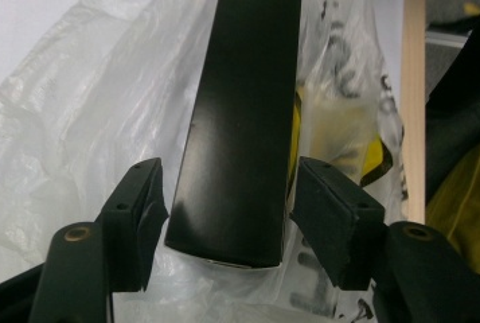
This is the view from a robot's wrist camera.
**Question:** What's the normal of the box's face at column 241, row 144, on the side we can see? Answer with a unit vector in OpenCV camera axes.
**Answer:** (0.11, -0.37, -0.92)

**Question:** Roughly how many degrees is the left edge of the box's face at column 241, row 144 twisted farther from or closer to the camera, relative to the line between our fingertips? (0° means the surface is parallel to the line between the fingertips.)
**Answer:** Farther from the camera by 1 degree.

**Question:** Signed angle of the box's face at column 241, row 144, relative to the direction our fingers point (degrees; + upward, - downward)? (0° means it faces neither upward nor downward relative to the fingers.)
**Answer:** 39

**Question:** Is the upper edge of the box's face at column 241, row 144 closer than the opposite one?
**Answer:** No.

